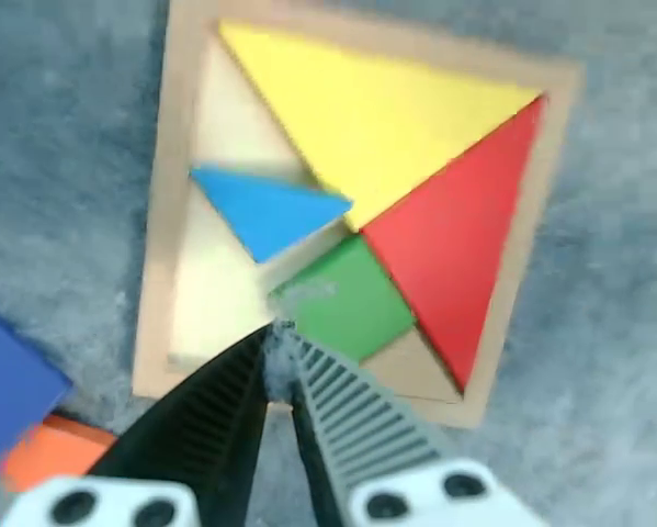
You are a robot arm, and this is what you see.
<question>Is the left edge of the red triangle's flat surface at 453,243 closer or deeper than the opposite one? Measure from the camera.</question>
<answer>closer</answer>
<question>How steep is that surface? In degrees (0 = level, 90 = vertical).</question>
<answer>1°</answer>
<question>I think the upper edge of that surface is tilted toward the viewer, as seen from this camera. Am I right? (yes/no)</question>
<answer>yes</answer>
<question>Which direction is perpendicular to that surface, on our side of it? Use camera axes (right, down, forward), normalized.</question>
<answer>(0.16, 0.24, -0.96)</answer>
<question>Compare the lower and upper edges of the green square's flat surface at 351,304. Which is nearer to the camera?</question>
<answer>the upper edge</answer>
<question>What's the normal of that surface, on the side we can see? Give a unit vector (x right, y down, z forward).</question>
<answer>(0.18, 0.22, -0.96)</answer>
